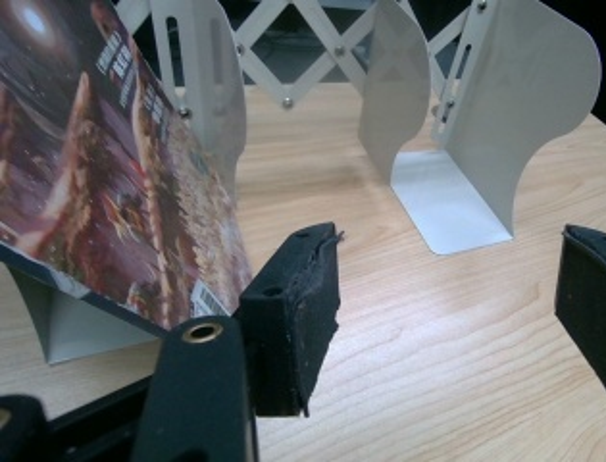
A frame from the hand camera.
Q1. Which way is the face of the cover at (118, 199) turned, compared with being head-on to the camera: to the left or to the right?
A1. To the right.

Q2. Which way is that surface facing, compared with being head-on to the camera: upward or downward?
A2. Upward.

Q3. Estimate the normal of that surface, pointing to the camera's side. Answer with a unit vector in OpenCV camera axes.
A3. x=0.88, y=-0.43, z=-0.18

